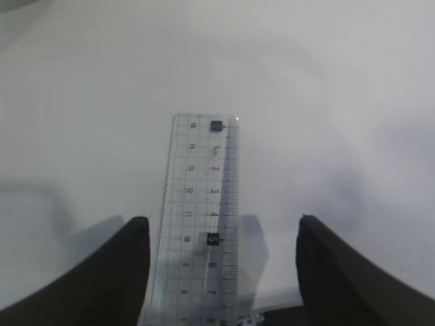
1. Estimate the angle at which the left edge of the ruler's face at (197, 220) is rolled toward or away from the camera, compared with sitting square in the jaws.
4 degrees toward
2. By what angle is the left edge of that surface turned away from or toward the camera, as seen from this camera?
0 degrees
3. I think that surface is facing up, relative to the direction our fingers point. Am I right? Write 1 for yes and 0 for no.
1
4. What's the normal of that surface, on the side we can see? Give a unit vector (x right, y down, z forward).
(0.06, -0.20, -0.98)
